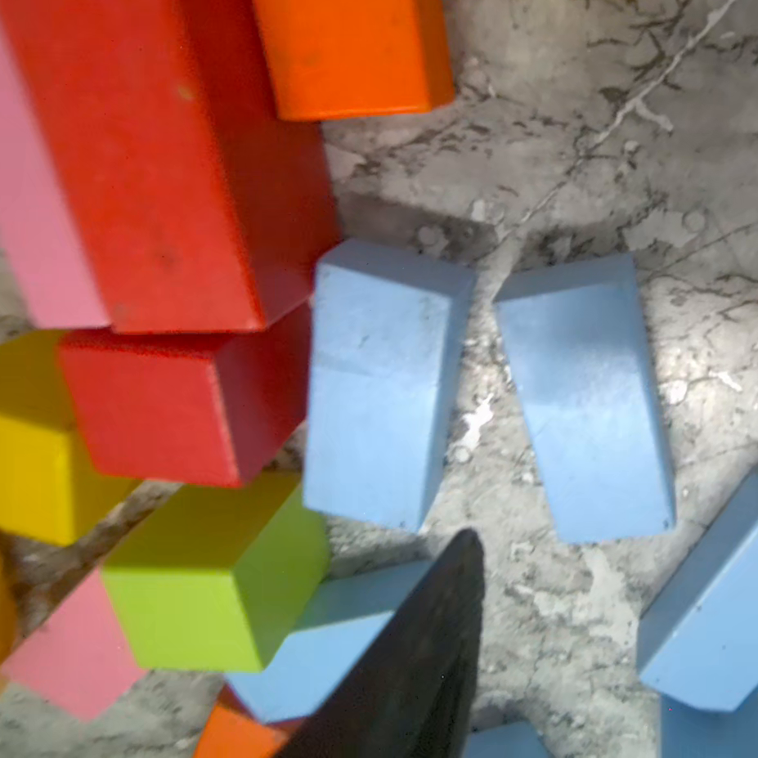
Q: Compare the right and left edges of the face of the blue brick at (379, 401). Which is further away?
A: left
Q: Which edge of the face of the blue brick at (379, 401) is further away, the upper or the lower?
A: lower
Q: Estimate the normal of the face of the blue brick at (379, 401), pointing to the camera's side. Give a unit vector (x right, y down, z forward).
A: [-0.40, 0.51, -0.76]
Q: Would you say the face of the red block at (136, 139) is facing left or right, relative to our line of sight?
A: left
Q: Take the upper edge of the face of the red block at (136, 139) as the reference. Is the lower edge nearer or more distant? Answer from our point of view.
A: more distant
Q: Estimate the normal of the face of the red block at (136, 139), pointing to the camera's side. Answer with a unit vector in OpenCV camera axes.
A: [-0.40, 0.51, -0.77]
